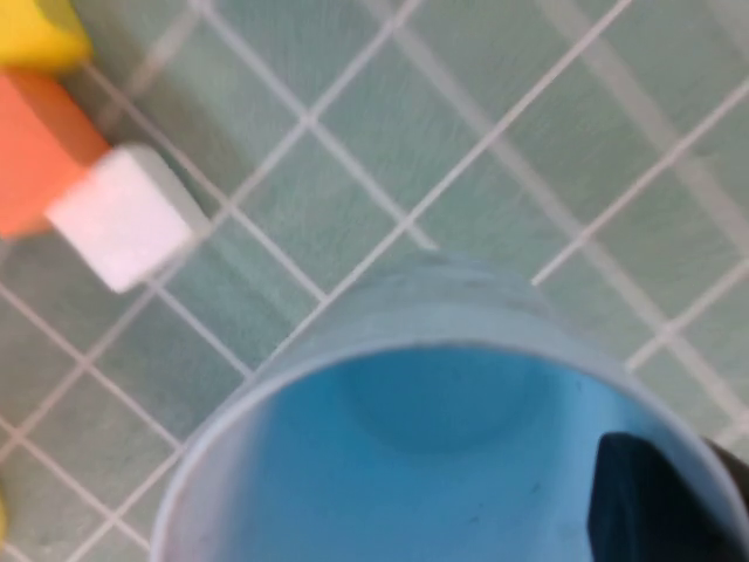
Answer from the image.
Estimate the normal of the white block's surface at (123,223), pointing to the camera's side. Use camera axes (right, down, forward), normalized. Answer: x=0.15, y=0.25, z=-0.96
